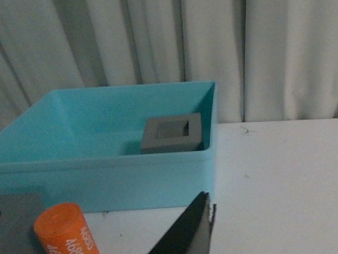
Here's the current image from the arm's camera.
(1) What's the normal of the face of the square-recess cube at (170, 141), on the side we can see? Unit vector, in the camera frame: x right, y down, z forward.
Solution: x=-0.13, y=-0.83, z=-0.54
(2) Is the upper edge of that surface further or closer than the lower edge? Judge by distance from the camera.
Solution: Further.
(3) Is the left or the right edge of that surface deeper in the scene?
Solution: Left.
